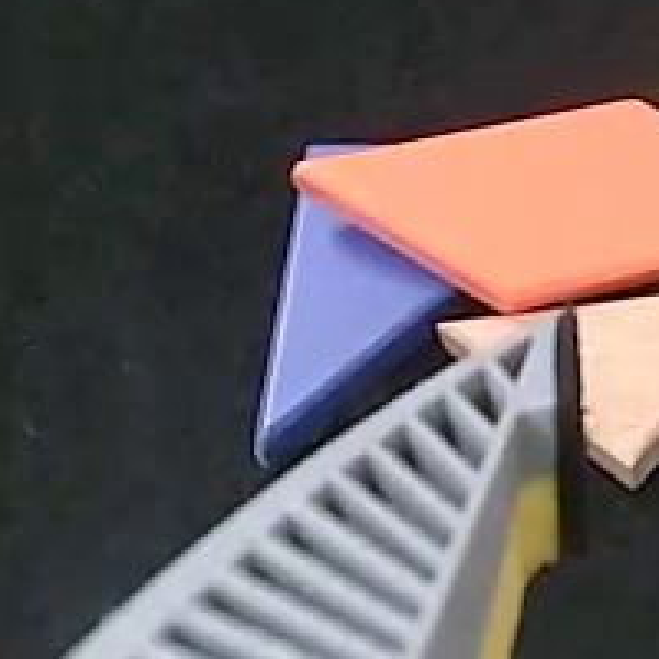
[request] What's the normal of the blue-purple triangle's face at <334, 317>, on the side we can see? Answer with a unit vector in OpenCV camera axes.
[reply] x=-0.28, y=-0.40, z=-0.88
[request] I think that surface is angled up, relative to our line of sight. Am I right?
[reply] yes
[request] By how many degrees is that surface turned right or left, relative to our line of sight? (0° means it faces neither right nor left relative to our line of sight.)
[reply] left by 17 degrees
